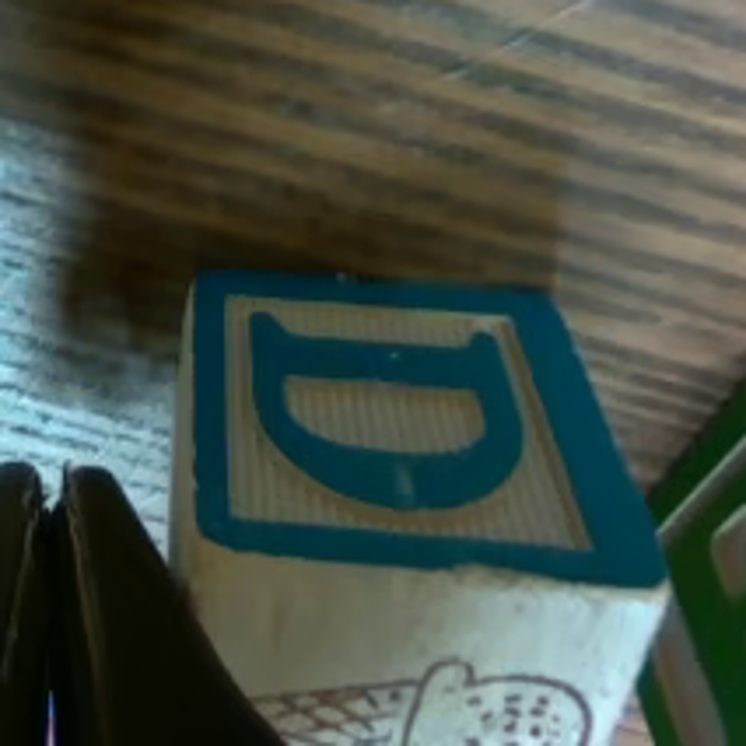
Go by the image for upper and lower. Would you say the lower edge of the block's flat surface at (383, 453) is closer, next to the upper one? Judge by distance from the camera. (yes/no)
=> yes
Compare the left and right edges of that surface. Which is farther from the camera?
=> right
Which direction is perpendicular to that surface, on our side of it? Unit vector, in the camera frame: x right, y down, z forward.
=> (0.18, -0.66, -0.73)
